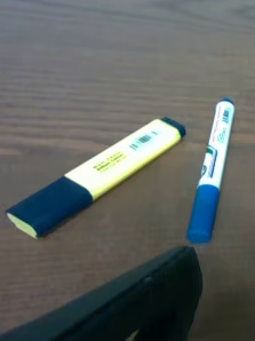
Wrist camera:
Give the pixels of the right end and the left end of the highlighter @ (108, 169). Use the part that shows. (180, 122) and (18, 227)
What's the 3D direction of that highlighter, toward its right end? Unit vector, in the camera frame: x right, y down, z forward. [0.73, -0.58, 0.37]
